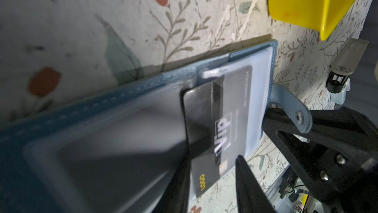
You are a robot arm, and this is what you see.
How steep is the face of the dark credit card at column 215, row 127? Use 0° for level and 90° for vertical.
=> 1 degree
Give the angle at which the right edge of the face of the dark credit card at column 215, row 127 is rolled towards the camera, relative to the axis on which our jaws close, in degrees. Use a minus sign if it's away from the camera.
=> -40
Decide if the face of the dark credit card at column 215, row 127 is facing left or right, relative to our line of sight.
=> Right
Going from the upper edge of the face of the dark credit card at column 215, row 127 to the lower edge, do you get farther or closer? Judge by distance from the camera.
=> Farther
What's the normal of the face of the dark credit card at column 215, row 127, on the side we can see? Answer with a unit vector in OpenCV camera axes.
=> x=0.54, y=0.41, z=-0.74
